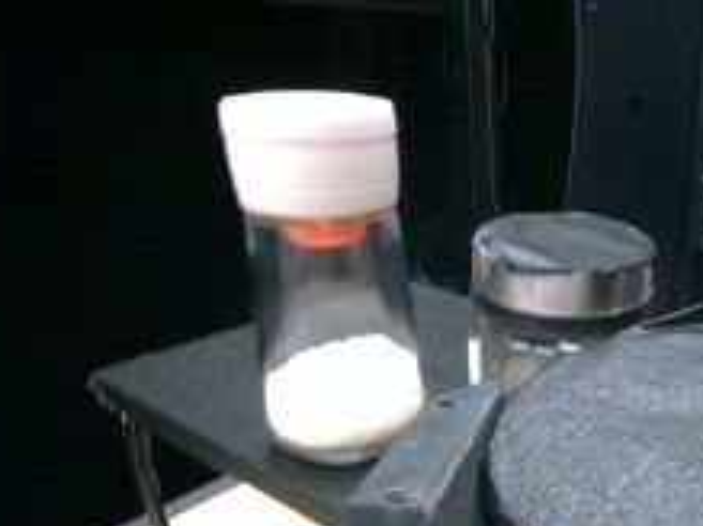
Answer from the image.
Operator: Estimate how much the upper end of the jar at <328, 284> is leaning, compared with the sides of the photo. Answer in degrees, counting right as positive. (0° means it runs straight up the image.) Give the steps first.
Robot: Ends: upper <305, 90>; lower <351, 463>
Result: -7
